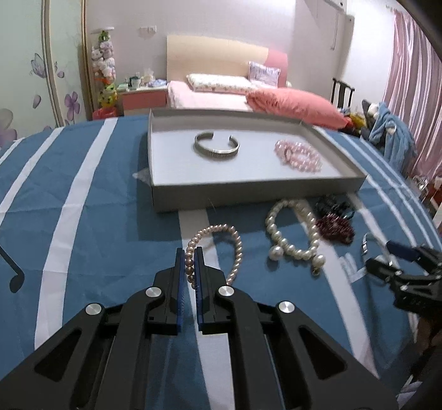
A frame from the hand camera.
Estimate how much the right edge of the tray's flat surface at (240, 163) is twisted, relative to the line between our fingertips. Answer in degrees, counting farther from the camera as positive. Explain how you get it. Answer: Normal (right, down, forward): [0.17, -0.67, -0.72]
Line between the fingertips: [0.98, 0.01, 0.18]
Result: 2
